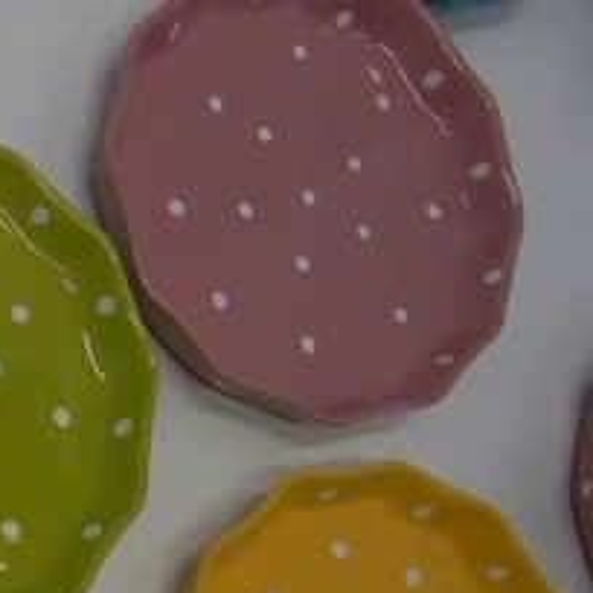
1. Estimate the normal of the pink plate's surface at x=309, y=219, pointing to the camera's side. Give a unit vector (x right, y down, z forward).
(0.64, -0.34, -0.68)
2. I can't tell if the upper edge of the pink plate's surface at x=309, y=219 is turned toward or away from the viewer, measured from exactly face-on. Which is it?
Away.
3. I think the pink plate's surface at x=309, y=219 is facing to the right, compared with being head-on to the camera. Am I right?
Yes.
